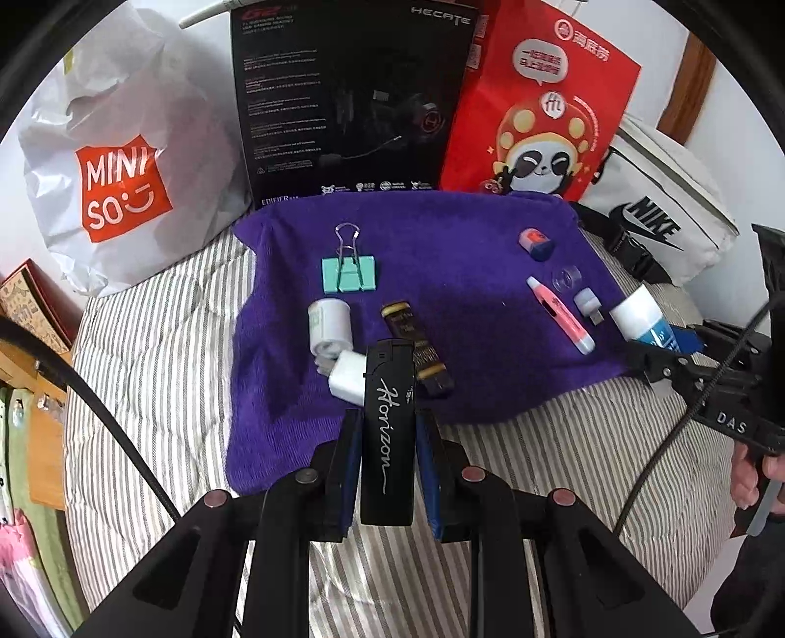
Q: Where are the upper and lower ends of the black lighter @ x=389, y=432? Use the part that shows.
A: x=392, y=339 and x=386, y=525
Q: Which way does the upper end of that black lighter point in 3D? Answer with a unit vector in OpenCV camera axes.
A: x=0.03, y=-0.89, z=0.45
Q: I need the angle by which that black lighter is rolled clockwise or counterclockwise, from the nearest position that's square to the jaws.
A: 2 deg CW.
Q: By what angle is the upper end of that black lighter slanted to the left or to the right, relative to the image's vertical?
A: 2 deg right.
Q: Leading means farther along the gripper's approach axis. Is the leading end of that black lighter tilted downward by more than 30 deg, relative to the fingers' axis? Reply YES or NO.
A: NO
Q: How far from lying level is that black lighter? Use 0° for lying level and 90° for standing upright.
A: 6 deg.
